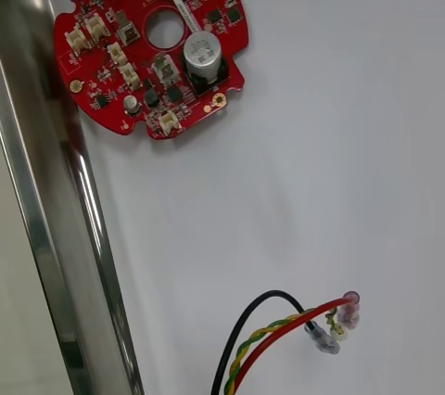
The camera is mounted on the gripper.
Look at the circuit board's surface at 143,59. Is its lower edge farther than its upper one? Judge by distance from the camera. No
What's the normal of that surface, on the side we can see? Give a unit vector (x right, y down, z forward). [-0.02, -0.23, -0.97]
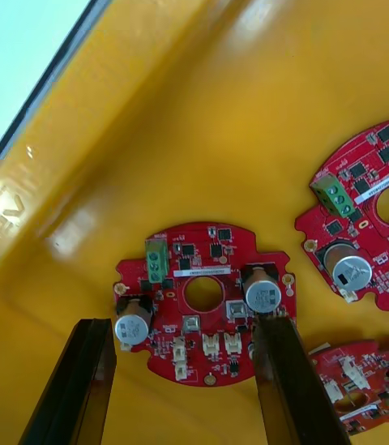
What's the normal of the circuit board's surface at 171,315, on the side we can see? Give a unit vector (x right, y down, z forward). [-0.03, 0.28, -0.96]
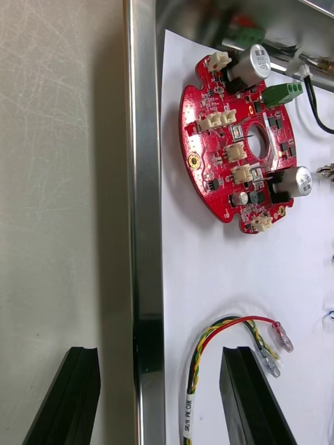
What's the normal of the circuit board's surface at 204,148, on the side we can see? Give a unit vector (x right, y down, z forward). [0.49, 0.00, -0.87]
